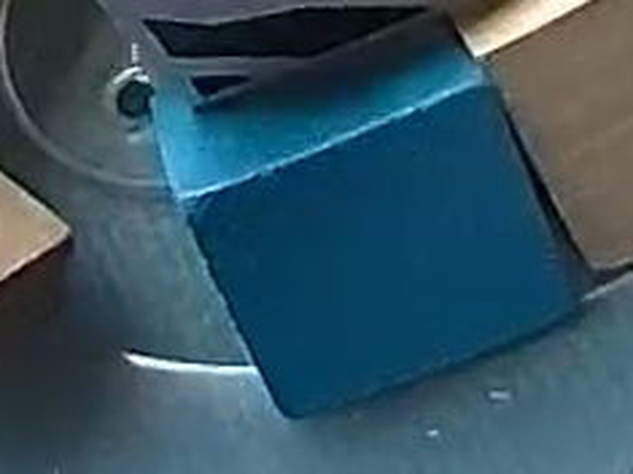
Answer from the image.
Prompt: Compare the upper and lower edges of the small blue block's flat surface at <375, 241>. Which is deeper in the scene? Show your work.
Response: Normal (right, down, forward): [0.16, 0.44, -0.88]
Result: lower

